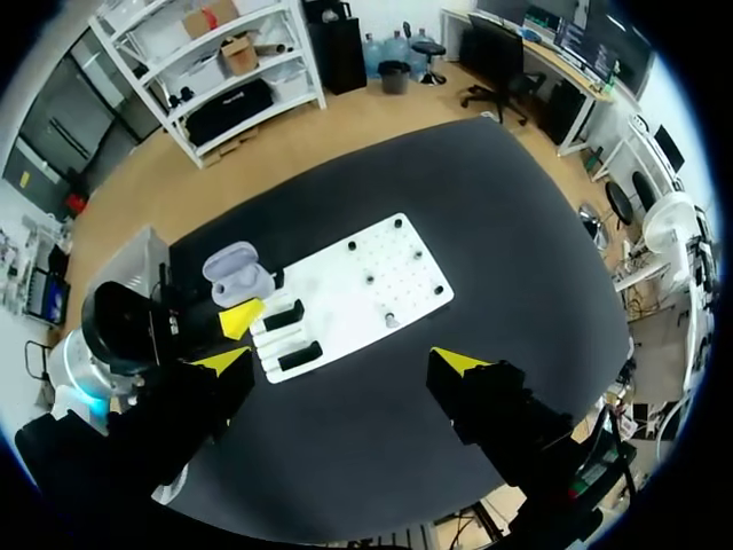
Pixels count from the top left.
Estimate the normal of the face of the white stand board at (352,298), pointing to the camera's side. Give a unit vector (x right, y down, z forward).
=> x=-0.07, y=-0.31, z=-0.95
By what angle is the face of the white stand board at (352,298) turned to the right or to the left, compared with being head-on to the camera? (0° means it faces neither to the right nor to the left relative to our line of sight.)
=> 7 degrees to the left
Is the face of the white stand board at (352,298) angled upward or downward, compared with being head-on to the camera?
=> upward
